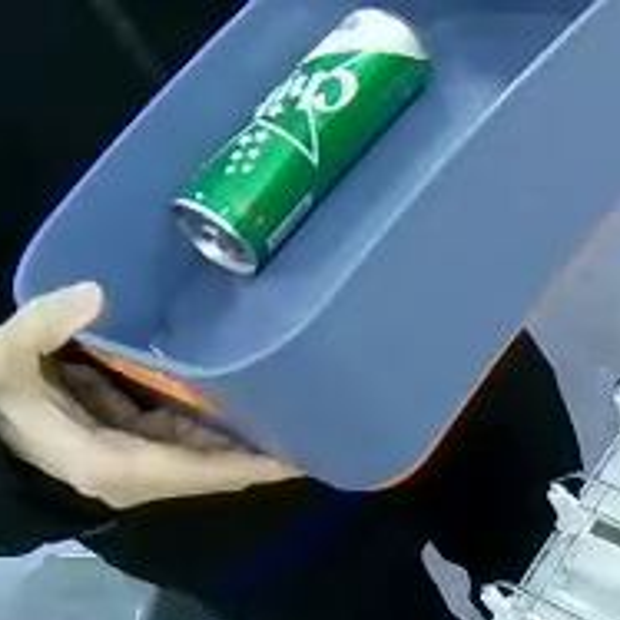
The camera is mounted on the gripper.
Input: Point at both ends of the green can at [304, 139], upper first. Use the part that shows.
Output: [414, 32] and [201, 252]
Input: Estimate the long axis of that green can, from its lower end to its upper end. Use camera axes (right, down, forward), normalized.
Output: (0.61, -0.74, 0.27)
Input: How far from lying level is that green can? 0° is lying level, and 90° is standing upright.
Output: 0°.
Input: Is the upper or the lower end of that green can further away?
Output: The upper end.
